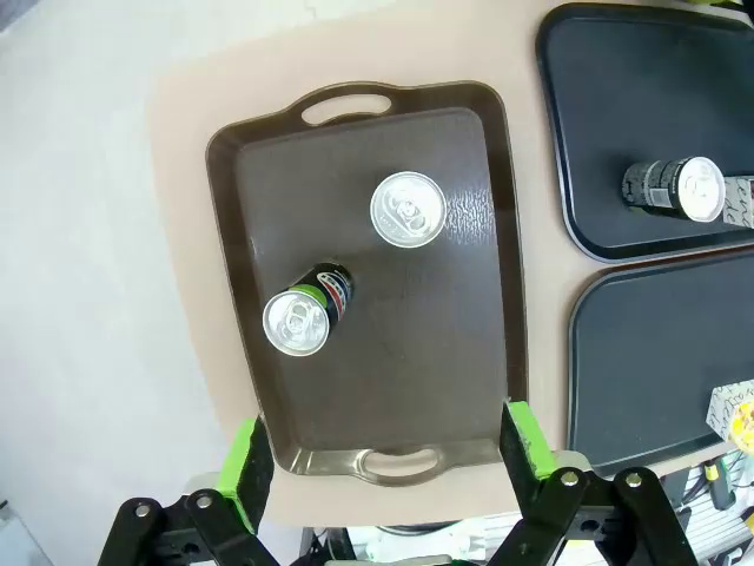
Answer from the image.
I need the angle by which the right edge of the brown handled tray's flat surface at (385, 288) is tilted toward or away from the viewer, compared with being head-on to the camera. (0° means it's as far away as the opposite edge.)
5 degrees toward
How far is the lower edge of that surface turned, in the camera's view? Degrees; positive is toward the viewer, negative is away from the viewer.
-15
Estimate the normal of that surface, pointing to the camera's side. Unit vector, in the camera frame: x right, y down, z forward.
[-0.10, 0.24, -0.96]
